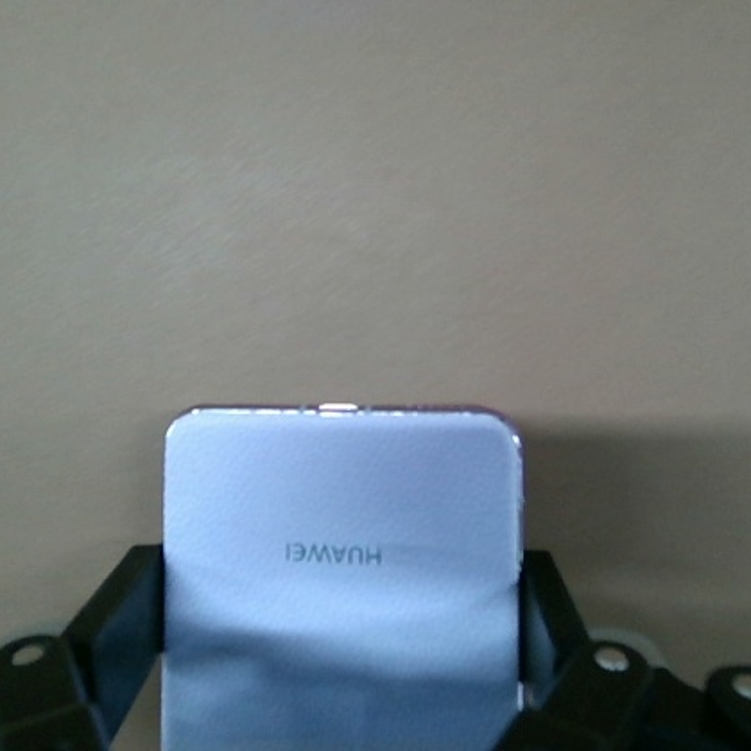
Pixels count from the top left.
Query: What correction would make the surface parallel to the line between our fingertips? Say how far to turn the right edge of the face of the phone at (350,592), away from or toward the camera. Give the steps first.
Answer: Normal (right, down, forward): (-0.07, 0.00, -1.00)
Line between the fingertips: (1.00, -0.01, -0.02)
Result: turn it 3° away from the camera
